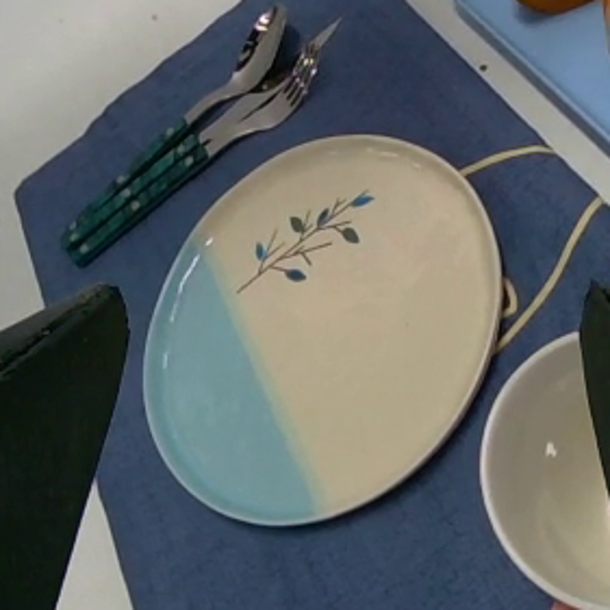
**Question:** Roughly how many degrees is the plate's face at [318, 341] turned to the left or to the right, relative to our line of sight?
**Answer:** 34° to the left

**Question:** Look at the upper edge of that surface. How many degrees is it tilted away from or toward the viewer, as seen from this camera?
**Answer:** 23° away from the viewer

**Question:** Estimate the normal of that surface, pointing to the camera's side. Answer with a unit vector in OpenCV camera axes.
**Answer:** x=-0.54, y=-0.36, z=-0.76

